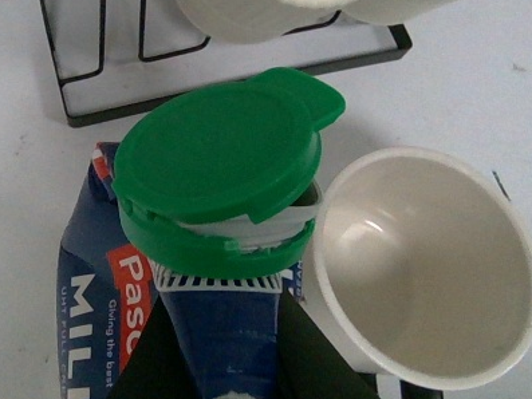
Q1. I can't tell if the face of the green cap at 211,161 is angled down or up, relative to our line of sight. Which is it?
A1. up

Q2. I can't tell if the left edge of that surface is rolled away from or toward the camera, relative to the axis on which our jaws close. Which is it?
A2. away

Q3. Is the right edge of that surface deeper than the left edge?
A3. no

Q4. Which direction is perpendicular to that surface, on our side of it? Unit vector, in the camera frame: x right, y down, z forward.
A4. x=-0.15, y=-0.62, z=-0.77

